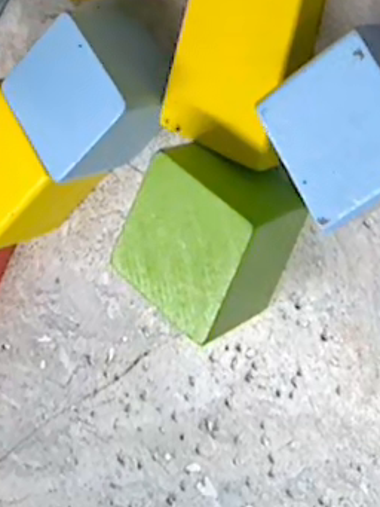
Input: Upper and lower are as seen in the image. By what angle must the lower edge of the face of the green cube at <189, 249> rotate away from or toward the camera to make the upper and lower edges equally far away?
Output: turn it toward the camera by 12°
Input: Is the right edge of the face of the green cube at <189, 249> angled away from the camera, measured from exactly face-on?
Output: no
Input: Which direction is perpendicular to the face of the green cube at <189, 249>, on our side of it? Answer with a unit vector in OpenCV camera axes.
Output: [-0.50, 0.18, -0.85]
